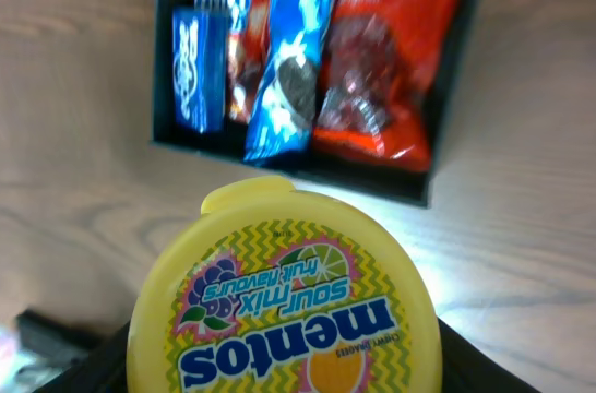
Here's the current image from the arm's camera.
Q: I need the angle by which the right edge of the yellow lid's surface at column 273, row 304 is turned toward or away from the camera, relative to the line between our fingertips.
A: 0°.
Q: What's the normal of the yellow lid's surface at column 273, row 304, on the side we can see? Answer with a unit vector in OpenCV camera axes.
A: x=0.05, y=-0.39, z=-0.92
